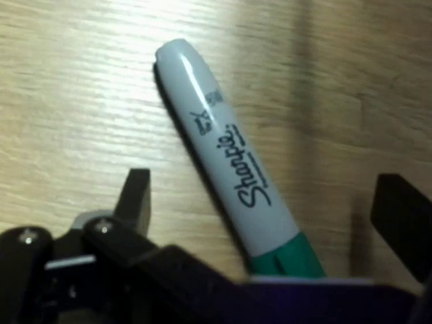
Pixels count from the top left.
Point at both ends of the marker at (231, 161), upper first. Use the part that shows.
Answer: (169, 41) and (298, 288)
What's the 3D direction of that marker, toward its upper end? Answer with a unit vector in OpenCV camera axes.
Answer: x=-0.46, y=-0.89, z=0.05
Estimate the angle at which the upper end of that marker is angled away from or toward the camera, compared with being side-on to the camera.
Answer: 2 degrees away
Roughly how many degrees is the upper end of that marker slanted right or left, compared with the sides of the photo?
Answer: 28 degrees left
